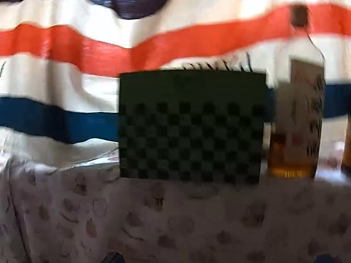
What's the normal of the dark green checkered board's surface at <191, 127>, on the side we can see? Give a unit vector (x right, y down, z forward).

x=-0.25, y=0.08, z=-0.96

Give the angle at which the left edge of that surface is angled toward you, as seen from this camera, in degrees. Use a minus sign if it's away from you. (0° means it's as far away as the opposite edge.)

-11

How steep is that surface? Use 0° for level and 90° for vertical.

87 deg

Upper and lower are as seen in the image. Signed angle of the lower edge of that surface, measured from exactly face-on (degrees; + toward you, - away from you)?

-3

